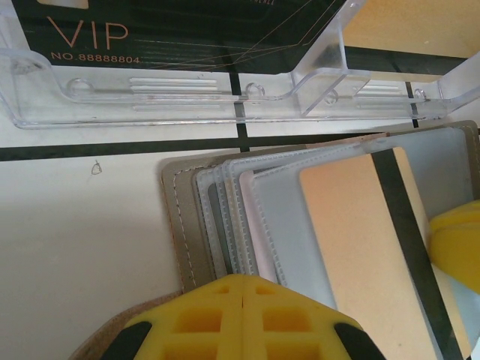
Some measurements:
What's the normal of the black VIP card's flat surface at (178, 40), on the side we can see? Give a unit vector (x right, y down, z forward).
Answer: [0.23, 0.94, -0.24]
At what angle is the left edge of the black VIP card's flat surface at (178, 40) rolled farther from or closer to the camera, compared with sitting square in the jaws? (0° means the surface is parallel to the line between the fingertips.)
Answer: closer by 13°
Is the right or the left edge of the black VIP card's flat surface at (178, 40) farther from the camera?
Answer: right
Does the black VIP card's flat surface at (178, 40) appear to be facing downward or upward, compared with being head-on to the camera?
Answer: down
